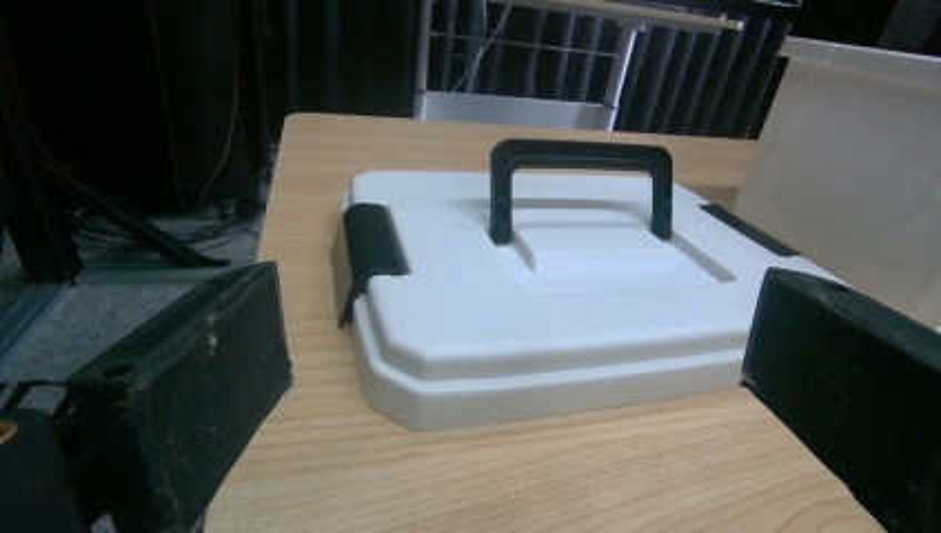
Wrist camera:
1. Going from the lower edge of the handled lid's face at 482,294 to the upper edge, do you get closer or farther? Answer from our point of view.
farther
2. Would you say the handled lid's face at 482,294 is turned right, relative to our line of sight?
yes
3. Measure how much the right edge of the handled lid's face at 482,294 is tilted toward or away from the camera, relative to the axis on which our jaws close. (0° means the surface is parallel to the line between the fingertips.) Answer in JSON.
{"direction": "away", "degrees": 7}
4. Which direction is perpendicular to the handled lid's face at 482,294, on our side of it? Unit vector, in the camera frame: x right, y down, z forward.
[0.12, -0.85, -0.51]
